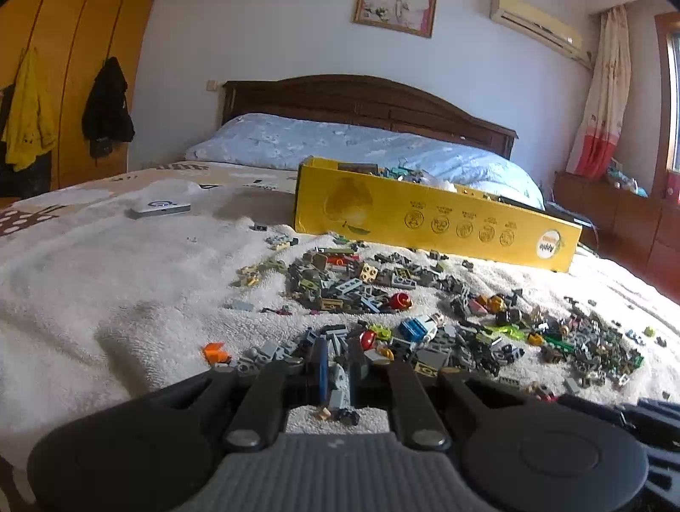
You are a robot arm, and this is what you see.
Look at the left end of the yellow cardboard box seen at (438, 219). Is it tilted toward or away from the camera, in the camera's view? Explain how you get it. Ends: left (295, 196); right (577, 252)
Axis, right to left (right, down, forward): (-0.99, -0.13, -0.10)
Result: toward
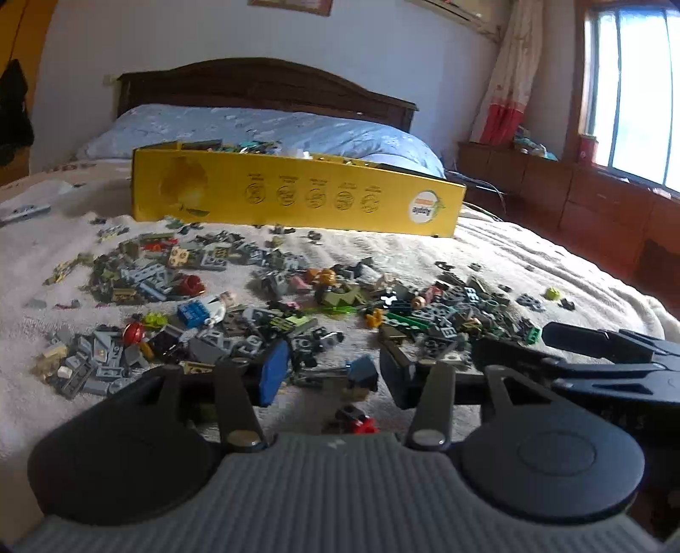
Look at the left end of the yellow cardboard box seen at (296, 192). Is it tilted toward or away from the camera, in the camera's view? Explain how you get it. Ends: left (131, 185); right (462, 213)
Axis, right to left (right, down, forward): (-0.93, -0.01, -0.38)
Result: toward
